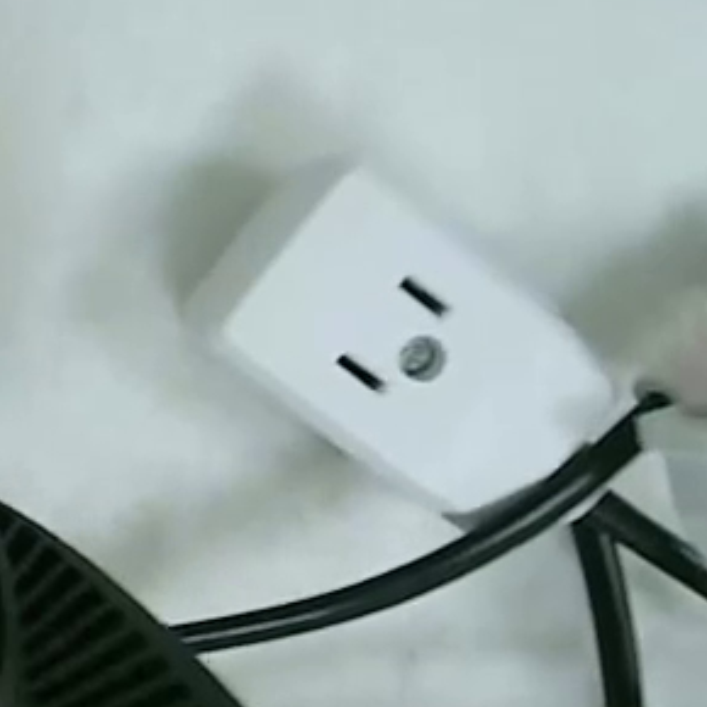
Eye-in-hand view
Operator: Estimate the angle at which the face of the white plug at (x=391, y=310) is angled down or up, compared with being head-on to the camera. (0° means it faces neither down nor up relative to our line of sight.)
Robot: 1 degree down
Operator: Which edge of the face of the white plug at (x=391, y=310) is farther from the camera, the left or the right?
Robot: The right edge
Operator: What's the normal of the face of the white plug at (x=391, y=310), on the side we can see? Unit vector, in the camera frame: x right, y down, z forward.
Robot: x=0.38, y=0.04, z=-0.92
